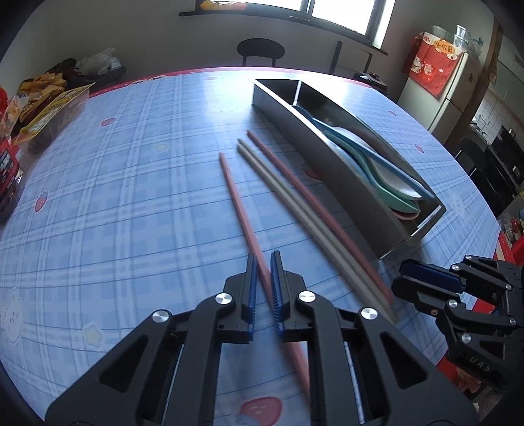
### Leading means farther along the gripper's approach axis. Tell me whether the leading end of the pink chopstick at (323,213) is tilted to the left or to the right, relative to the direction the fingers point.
Left

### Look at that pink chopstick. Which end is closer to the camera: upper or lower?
Lower

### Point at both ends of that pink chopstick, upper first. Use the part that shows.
(246,131) and (392,301)

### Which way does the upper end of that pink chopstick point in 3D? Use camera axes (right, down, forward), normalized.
[-0.52, -0.72, 0.45]

